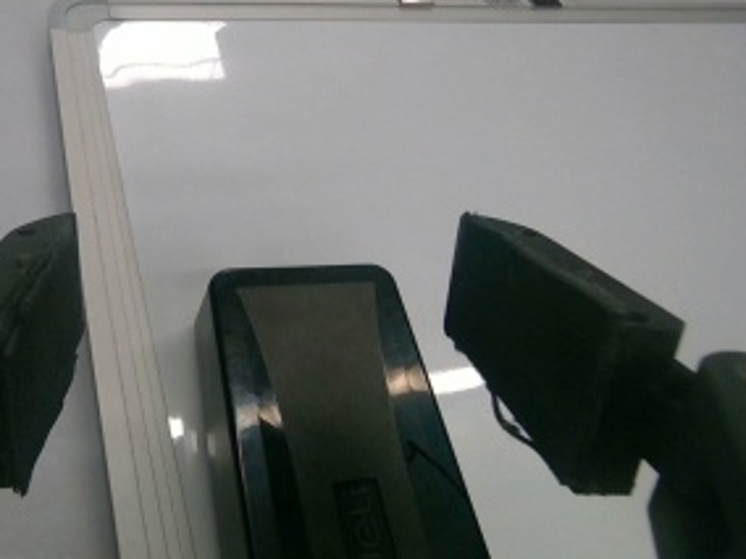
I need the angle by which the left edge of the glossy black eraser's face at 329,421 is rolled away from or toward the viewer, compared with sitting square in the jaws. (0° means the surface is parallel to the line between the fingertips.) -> Toward the viewer by 8°
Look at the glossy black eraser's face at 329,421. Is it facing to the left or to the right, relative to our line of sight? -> To the right
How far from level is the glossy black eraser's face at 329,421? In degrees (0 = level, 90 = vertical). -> 0°
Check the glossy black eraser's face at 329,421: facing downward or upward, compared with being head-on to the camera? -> Upward
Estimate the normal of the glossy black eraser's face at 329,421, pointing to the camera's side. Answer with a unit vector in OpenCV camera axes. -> (0.37, -0.50, -0.78)
